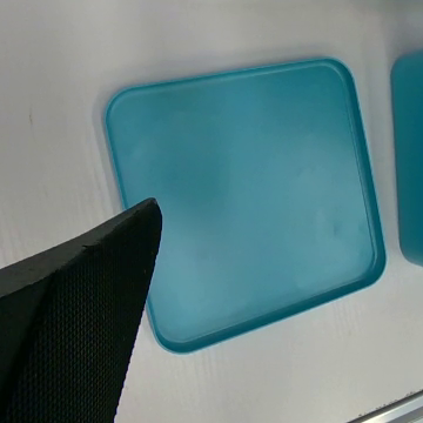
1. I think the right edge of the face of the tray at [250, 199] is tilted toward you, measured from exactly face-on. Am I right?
no
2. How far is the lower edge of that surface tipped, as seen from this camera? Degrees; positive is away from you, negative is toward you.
5
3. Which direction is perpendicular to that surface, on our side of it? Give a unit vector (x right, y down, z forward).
(0.20, 0.11, -0.97)
